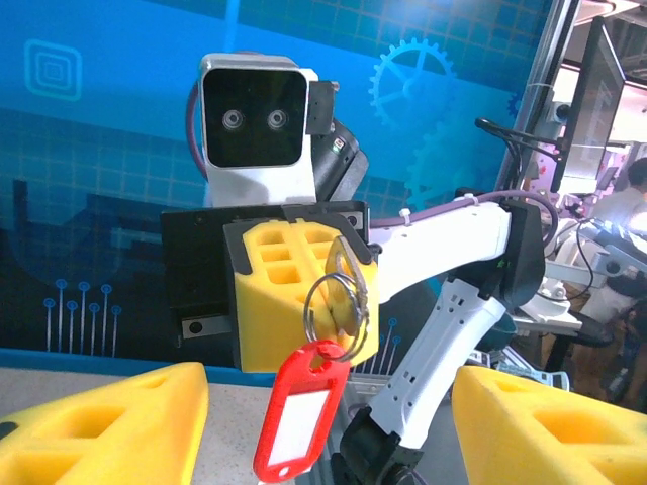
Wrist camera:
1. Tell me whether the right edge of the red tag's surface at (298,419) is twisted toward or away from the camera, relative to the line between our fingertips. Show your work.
Normal (right, down, forward): [0.30, 0.37, -0.88]
Line between the fingertips: [1.00, 0.00, -0.02]
Result: away from the camera
